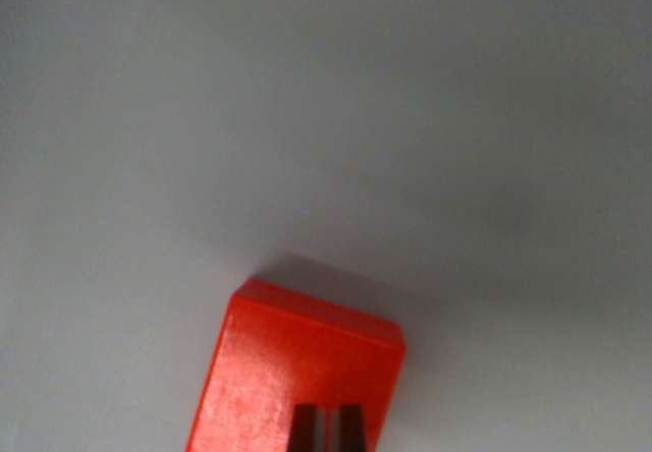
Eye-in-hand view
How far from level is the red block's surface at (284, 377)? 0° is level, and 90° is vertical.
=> 2 degrees.
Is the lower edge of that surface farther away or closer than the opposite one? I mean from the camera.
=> Farther away.
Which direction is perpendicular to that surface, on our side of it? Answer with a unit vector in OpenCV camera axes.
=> x=-0.06, y=0.12, z=-0.99
